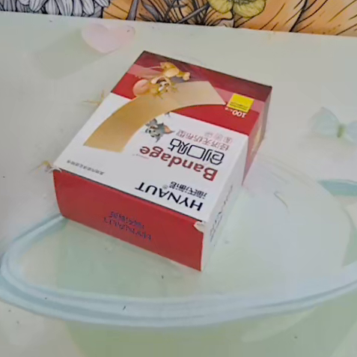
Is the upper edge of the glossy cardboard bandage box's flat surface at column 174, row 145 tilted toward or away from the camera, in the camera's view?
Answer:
away from the camera
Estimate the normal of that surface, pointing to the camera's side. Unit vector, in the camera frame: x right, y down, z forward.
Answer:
x=0.02, y=-0.70, z=-0.72
